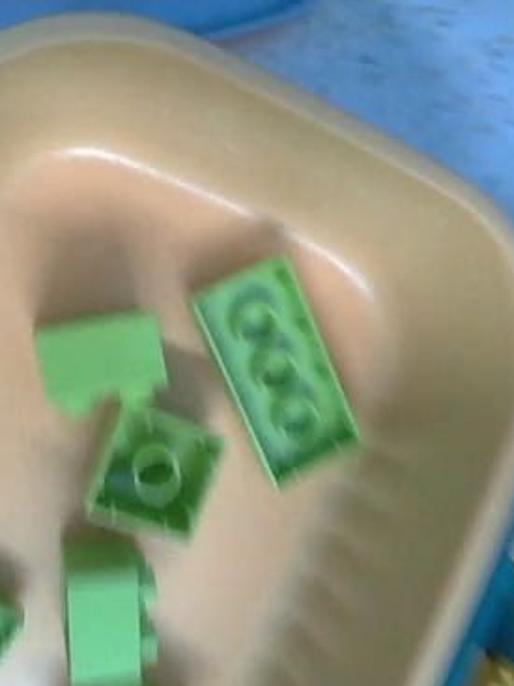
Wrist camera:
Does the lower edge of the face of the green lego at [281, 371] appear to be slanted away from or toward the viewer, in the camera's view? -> Away from the viewer
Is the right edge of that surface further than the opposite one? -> Yes
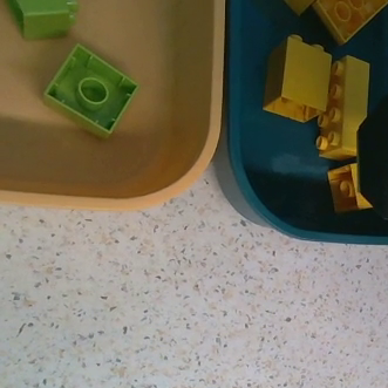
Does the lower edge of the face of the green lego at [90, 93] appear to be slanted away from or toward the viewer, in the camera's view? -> Toward the viewer
